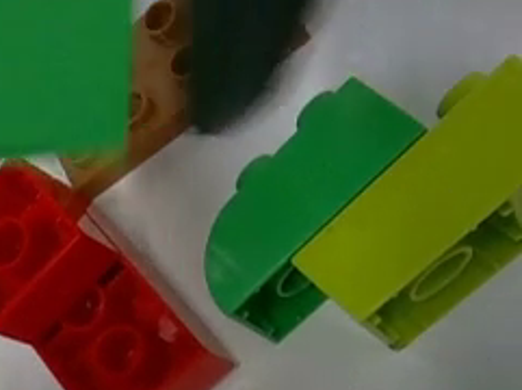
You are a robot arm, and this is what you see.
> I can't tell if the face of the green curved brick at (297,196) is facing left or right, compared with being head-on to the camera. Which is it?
left
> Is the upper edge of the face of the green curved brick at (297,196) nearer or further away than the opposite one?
further away
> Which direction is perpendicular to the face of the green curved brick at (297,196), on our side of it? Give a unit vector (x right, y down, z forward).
[-0.37, -0.32, -0.87]
